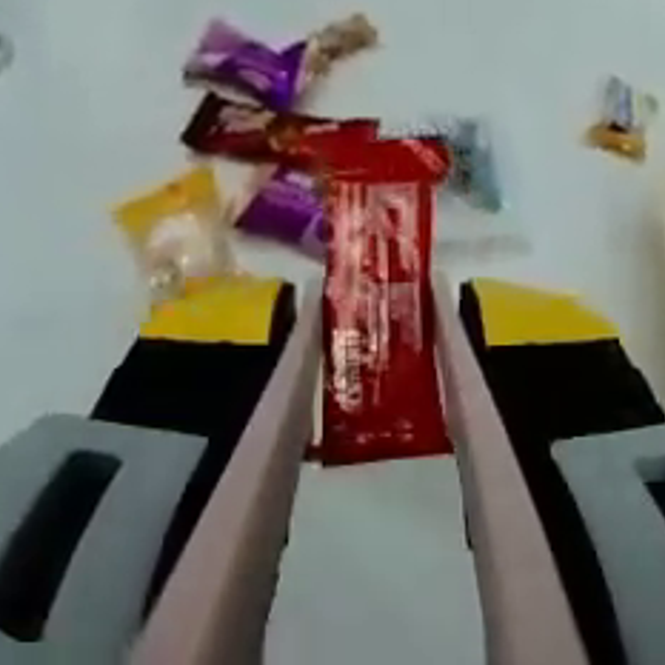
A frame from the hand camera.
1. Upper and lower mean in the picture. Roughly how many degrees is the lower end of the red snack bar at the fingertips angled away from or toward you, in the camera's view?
7° toward.
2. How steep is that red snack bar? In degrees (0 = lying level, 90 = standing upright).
12°.
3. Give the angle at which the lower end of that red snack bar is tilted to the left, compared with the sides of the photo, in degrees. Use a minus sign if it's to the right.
1
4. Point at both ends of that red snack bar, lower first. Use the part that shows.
(378, 466) and (382, 182)
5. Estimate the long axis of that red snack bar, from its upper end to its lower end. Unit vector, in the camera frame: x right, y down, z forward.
(-0.04, 0.99, -0.10)
